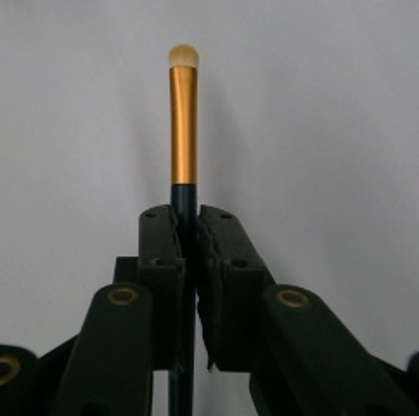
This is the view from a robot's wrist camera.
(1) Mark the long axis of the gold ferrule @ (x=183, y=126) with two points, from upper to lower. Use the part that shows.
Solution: (x=182, y=66) and (x=184, y=183)
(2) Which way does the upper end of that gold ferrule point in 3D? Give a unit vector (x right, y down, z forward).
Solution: (-0.03, -0.99, 0.14)
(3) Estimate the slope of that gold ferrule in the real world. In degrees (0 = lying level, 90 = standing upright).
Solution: 8°.
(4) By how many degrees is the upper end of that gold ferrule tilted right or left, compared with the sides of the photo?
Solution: 1° left.
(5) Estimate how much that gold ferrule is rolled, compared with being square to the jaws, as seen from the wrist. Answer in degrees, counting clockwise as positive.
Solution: -1
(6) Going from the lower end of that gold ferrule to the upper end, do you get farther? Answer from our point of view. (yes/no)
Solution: Yes.
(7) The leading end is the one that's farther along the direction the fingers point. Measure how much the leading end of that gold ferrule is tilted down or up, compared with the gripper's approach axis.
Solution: 65° up.
